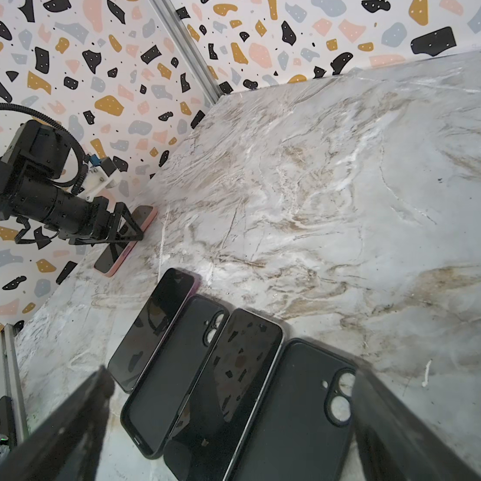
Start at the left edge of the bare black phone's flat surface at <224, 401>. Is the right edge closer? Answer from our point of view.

Yes.

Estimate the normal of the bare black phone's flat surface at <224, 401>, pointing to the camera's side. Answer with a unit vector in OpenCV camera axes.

(-0.50, -0.54, -0.67)

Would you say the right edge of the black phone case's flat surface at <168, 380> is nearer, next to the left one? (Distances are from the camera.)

Yes.

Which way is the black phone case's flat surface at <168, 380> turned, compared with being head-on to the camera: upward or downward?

Up.

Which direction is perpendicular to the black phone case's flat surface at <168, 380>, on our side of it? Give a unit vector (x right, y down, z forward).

(-0.48, -0.59, -0.65)

